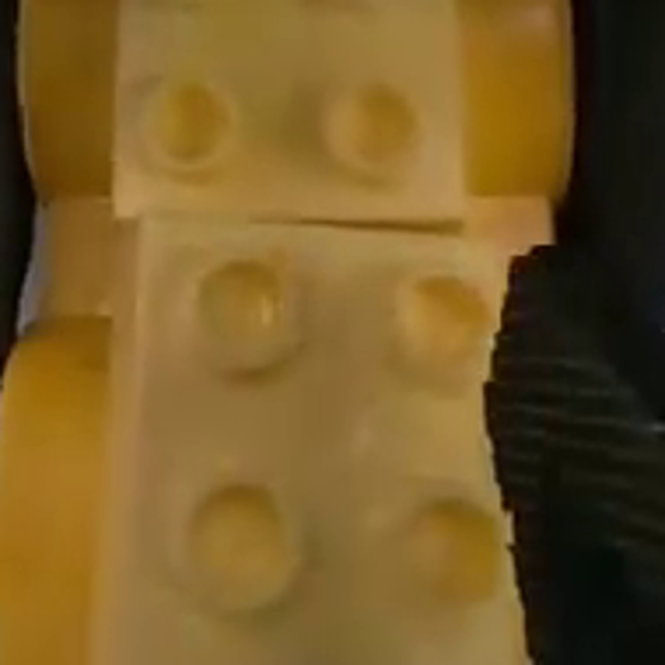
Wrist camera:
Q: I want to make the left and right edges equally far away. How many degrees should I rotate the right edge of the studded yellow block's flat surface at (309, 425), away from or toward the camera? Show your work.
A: Normal (right, down, forward): (-0.01, -0.05, -1.00)
Result: turn it 2° away from the camera
